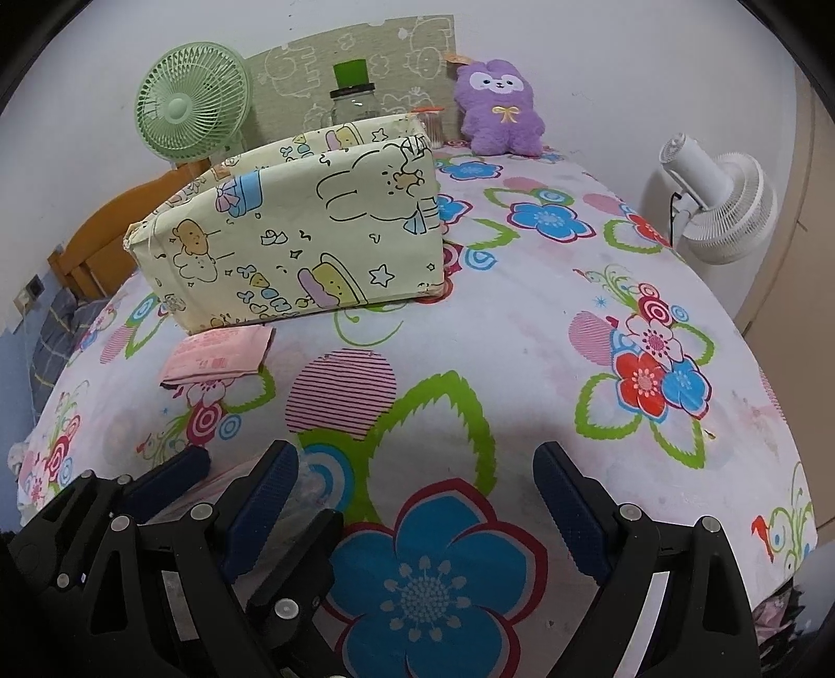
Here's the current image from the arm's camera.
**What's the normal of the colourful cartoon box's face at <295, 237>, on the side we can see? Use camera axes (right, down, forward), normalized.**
[0.07, 0.72, -0.69]

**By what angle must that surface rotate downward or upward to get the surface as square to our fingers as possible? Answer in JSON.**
{"turn": "up", "degrees": 35}

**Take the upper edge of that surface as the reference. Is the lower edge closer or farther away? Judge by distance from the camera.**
Farther away

